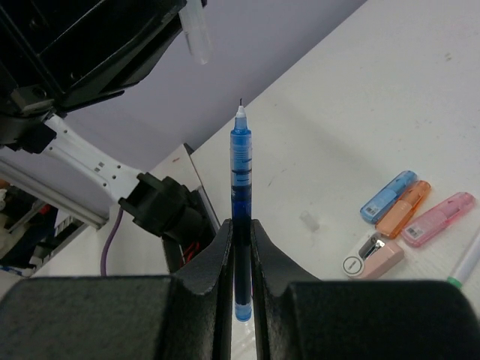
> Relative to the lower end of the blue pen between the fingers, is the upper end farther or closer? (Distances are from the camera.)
closer
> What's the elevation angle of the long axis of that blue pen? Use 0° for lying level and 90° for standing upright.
48 deg
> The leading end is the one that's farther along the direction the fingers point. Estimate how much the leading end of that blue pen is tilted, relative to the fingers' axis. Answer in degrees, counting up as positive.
61
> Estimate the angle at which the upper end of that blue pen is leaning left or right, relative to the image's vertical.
left by 1 deg
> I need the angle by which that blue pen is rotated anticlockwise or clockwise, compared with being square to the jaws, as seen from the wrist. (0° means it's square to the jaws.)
0 deg
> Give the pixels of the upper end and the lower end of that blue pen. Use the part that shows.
x=240, y=100 and x=243, y=321
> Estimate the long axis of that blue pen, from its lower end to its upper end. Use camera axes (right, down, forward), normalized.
[-0.01, -0.93, -0.35]
